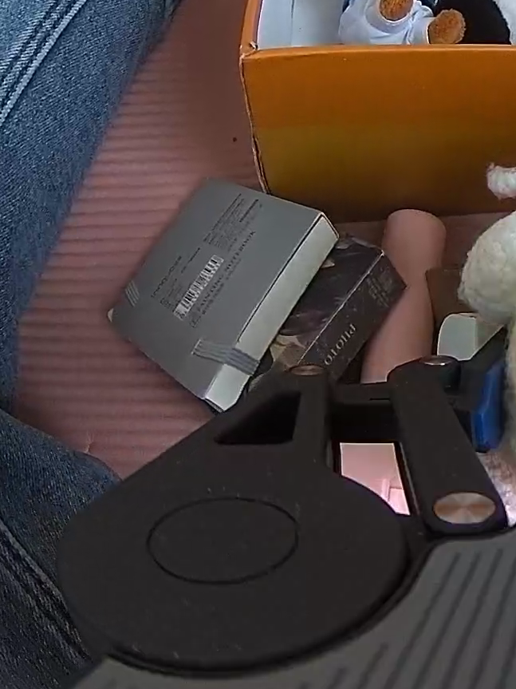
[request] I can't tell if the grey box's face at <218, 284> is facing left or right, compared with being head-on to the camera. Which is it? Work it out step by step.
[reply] Normal (right, down, forward): (-0.56, -0.46, -0.69)
Result: left
